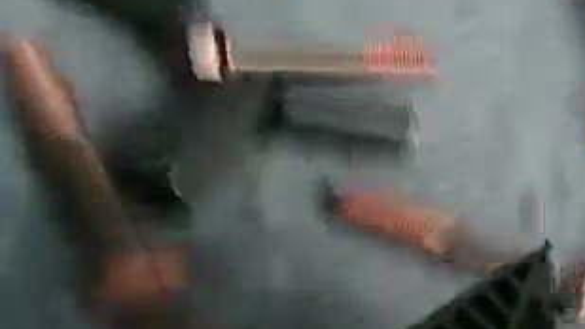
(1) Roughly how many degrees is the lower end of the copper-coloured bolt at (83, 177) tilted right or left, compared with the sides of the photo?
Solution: Right by 28°
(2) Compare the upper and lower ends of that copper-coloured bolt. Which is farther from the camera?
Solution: The upper end
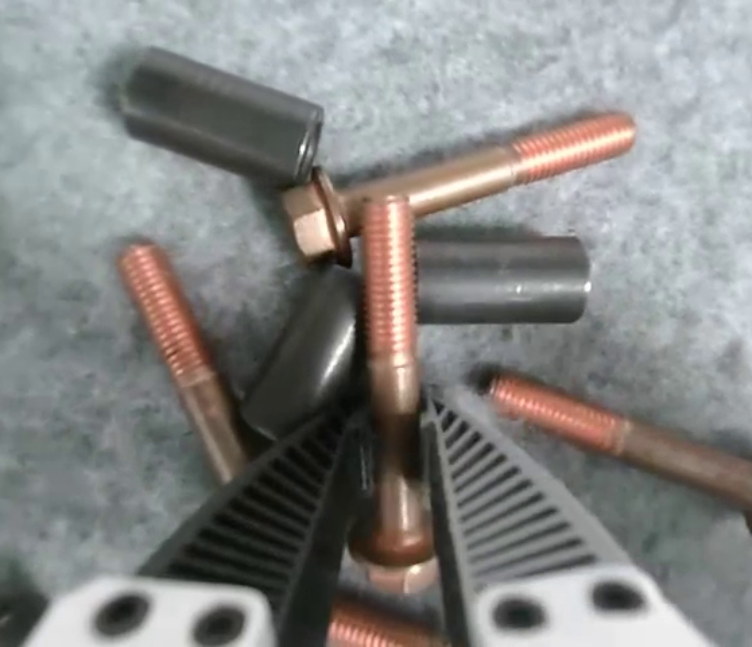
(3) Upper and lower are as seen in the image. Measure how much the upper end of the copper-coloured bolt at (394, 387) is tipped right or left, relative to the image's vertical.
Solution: Left by 2°
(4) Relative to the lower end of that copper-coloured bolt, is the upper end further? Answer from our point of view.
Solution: No
